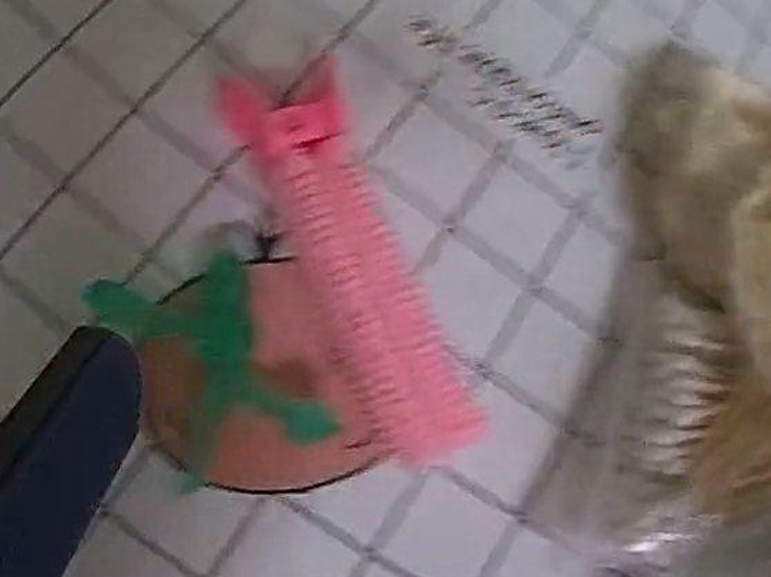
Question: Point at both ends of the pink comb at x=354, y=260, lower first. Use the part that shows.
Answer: x=448, y=455 and x=267, y=60

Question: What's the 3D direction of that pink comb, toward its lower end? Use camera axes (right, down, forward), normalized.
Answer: (0.42, 0.90, -0.12)

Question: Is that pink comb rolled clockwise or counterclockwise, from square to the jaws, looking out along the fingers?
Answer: CCW.

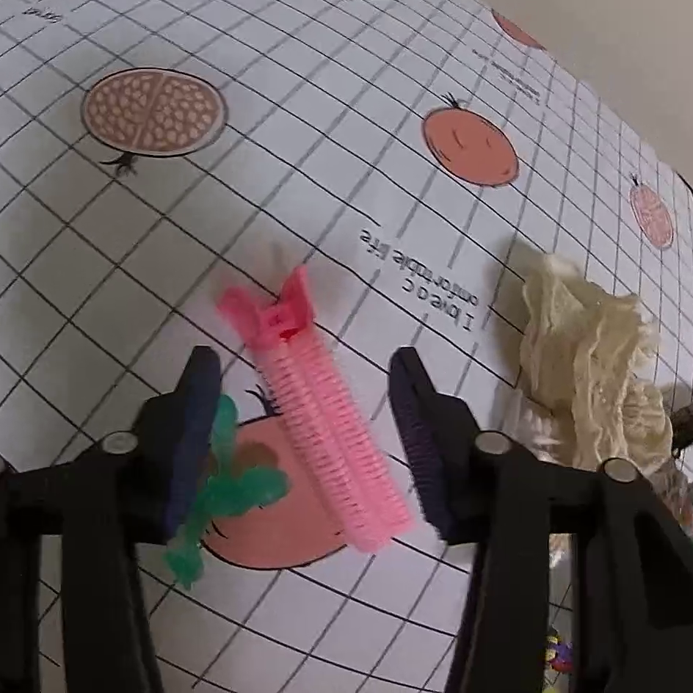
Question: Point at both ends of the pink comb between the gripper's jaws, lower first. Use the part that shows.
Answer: x=388, y=544 and x=253, y=278

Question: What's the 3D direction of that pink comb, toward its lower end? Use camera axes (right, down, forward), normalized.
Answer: (0.46, 0.87, -0.15)

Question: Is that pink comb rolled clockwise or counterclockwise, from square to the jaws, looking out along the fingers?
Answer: CCW.

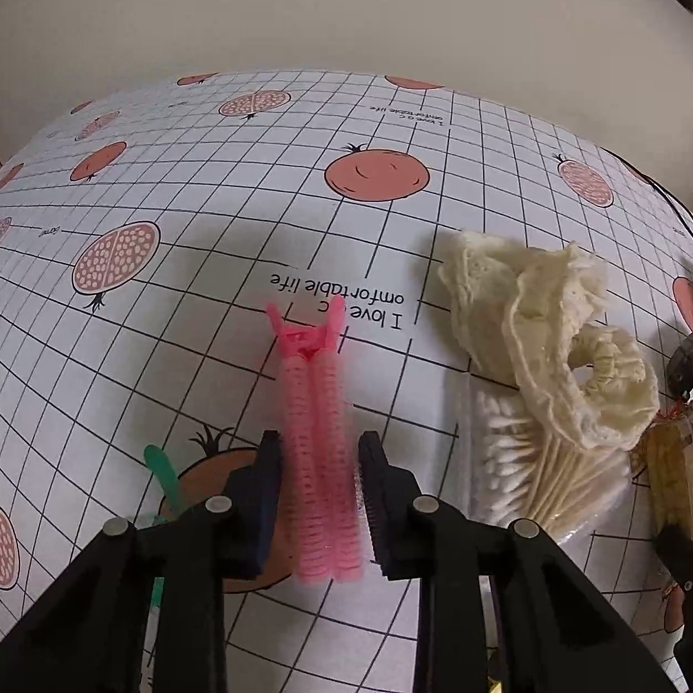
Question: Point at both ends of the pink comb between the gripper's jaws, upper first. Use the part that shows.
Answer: x=304, y=299 and x=332, y=582

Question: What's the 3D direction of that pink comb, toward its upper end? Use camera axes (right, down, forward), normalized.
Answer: (-0.13, -0.90, 0.43)

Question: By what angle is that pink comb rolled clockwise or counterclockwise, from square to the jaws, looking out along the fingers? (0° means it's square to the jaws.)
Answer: CCW by 7 deg.

